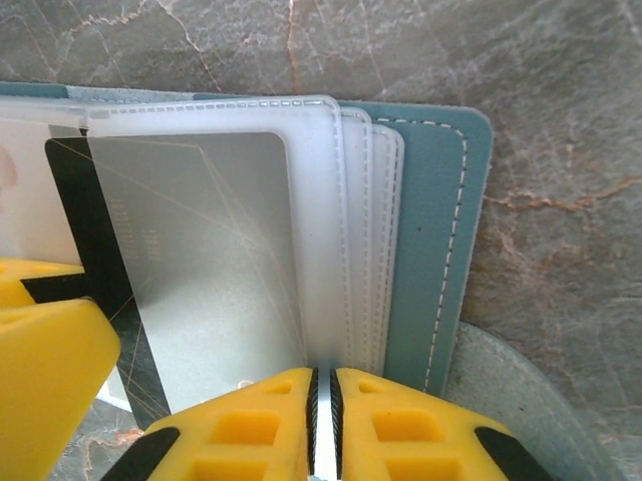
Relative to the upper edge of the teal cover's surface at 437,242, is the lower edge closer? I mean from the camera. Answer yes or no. No
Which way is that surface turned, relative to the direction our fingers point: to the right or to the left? Left
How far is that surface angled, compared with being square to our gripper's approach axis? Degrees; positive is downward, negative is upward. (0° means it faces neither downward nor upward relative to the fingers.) -4
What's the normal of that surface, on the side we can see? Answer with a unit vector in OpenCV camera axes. x=-0.27, y=0.36, z=-0.89
